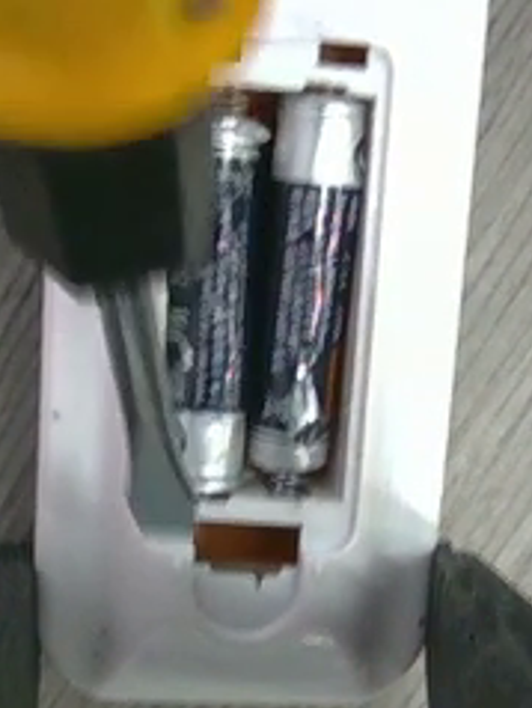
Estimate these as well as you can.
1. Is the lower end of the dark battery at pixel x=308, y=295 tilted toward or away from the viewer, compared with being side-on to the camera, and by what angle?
2° away from the viewer.
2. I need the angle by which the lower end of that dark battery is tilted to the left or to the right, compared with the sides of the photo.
6° to the left.
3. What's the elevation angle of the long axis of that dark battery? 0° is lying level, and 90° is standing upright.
2°.
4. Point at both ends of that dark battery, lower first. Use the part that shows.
x=287, y=493 and x=330, y=90
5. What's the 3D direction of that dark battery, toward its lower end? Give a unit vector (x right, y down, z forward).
x=-0.10, y=0.99, z=0.09
